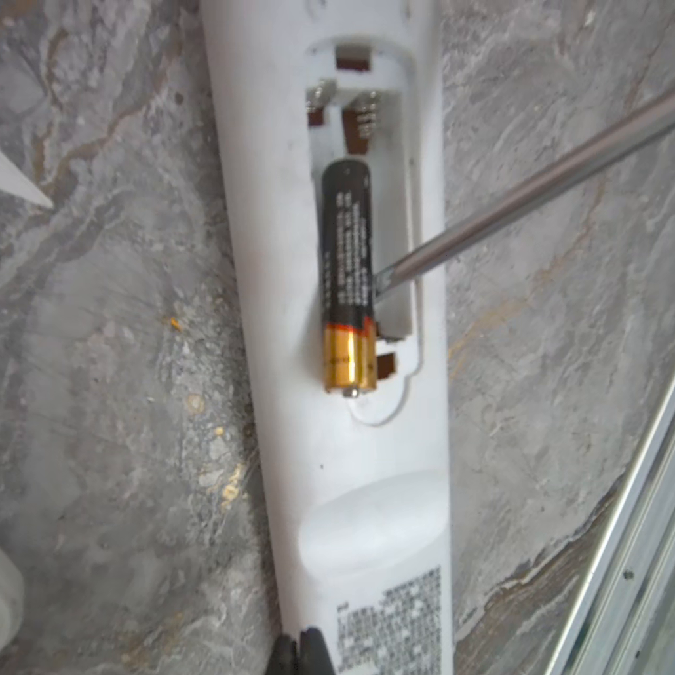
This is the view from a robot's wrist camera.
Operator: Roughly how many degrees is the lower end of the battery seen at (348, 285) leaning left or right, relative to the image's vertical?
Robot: 2° right
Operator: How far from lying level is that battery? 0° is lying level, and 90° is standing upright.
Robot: 9°
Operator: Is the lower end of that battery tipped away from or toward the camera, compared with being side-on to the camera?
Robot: toward
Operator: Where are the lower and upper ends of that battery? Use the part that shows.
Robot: (352, 397) and (343, 159)
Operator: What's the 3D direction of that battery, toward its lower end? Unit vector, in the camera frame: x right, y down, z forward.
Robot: x=0.05, y=0.99, z=-0.10
